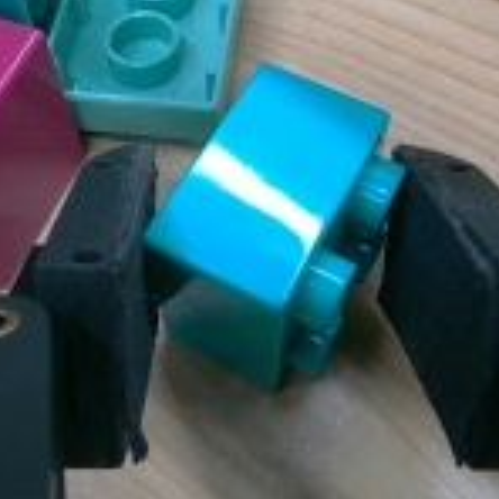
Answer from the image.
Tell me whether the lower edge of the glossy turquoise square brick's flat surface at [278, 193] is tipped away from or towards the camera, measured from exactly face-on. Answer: towards
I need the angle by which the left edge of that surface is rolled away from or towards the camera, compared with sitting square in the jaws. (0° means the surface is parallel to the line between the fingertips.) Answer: away by 5°
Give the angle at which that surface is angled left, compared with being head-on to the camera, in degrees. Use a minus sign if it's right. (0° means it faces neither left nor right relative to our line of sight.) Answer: 0
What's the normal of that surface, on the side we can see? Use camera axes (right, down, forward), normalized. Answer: x=-0.03, y=-0.44, z=-0.90
